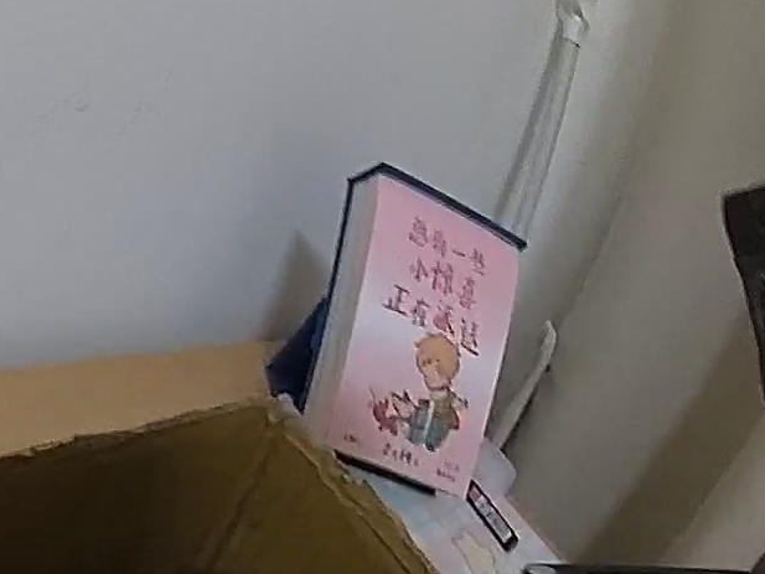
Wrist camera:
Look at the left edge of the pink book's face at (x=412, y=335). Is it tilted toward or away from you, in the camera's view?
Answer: toward me
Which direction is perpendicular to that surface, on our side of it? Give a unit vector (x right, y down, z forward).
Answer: (0.48, -0.02, -0.88)
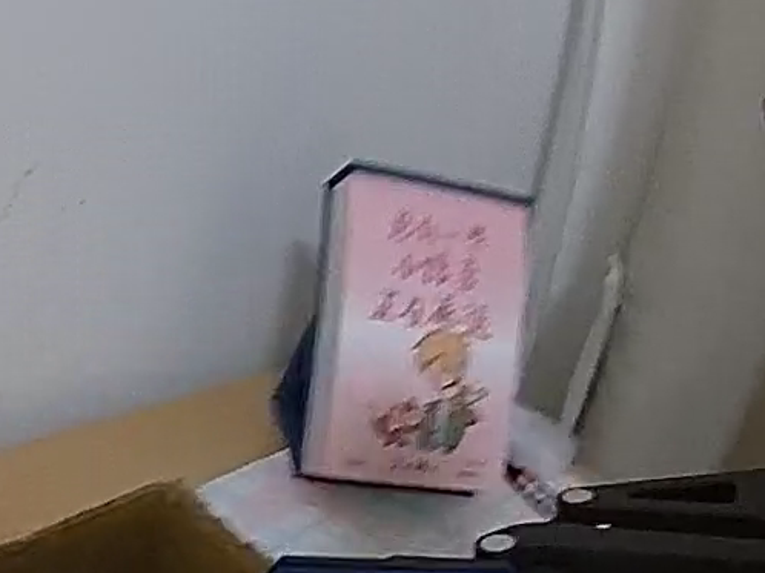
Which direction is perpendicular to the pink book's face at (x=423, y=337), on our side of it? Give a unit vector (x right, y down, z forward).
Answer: (0.35, -0.04, -0.94)
